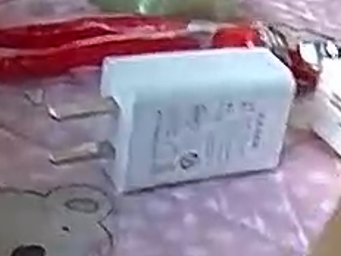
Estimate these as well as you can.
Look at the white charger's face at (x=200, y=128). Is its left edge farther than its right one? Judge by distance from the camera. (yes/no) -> No
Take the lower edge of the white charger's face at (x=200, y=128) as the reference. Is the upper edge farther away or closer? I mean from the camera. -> Closer
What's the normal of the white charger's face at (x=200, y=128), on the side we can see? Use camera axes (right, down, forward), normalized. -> [0.38, 0.44, -0.81]
